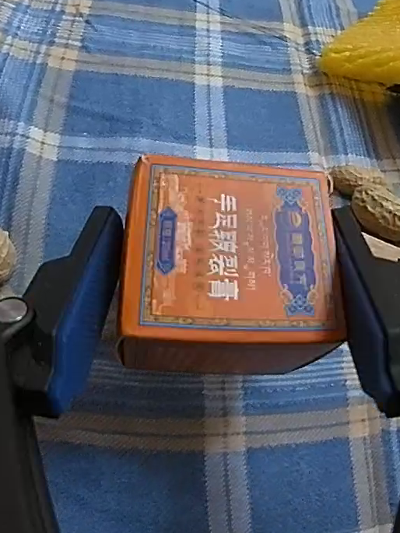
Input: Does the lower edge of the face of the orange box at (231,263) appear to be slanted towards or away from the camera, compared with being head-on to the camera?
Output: towards the camera
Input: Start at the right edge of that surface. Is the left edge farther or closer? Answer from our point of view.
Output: closer
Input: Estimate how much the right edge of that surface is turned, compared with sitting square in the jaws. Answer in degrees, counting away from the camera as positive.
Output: 9
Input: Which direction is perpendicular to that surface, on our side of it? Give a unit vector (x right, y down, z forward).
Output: x=0.12, y=-0.35, z=-0.93
